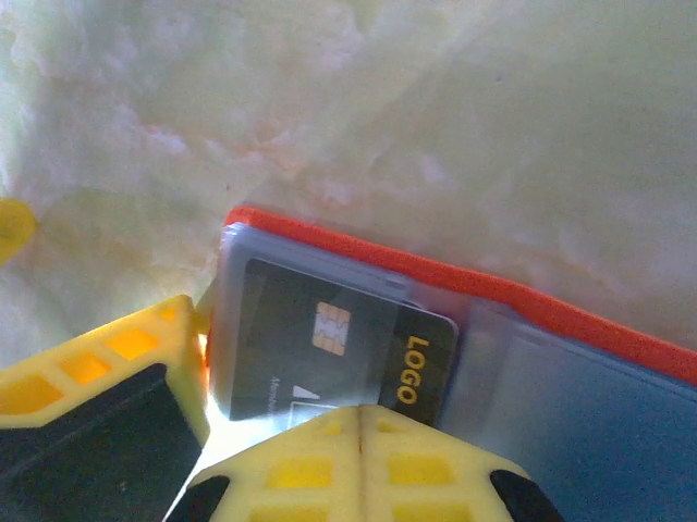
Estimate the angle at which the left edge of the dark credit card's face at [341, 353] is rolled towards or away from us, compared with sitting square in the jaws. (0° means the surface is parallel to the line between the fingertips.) 25° away
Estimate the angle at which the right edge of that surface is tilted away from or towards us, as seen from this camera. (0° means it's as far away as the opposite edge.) 29° towards
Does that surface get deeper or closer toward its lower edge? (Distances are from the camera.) deeper
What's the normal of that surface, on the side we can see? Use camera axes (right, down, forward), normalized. x=-0.44, y=0.17, z=-0.88
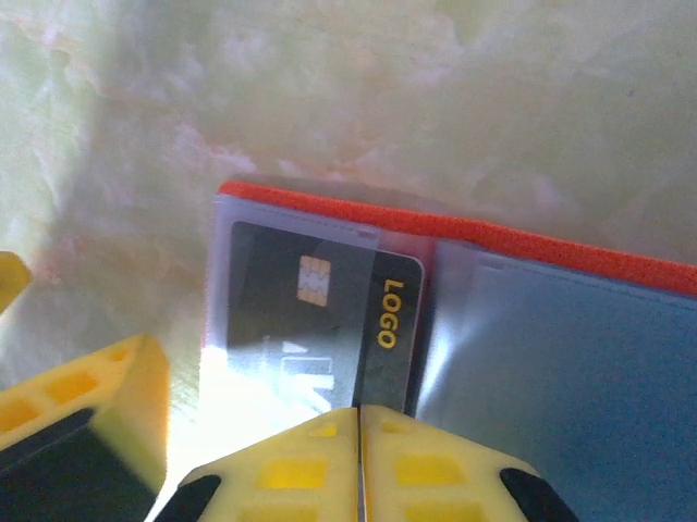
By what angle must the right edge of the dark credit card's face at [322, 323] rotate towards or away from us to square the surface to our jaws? turn it 32° away from us
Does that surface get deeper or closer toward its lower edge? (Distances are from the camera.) deeper
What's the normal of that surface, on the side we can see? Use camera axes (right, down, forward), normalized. x=-0.54, y=0.12, z=-0.83
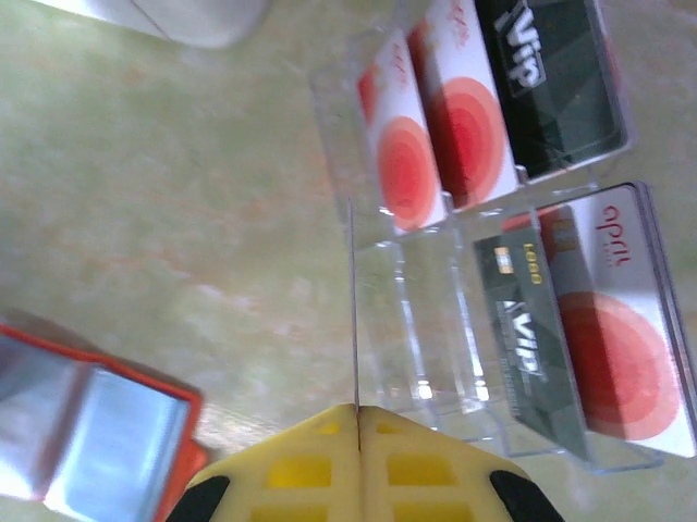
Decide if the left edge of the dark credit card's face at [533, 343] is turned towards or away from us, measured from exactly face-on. away
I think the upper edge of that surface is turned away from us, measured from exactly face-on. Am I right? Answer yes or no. no
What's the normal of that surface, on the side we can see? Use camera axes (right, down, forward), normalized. x=-0.97, y=0.21, z=-0.13
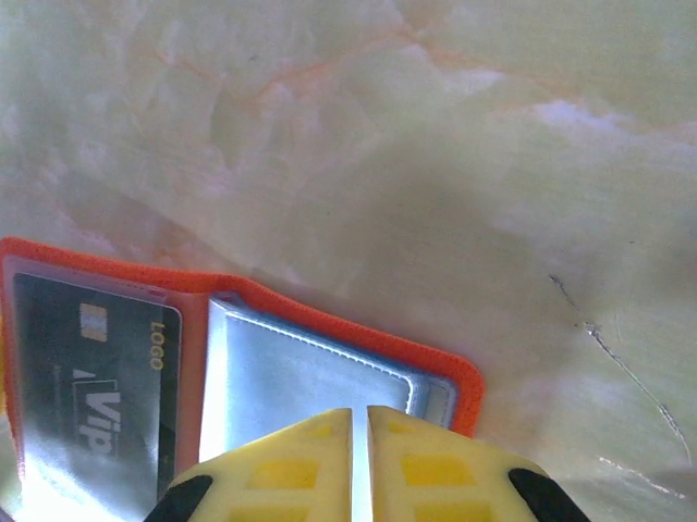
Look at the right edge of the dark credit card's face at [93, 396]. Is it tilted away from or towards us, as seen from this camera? towards
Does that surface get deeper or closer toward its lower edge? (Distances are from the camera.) deeper
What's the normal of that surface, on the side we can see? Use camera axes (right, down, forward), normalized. x=-0.23, y=0.25, z=-0.94
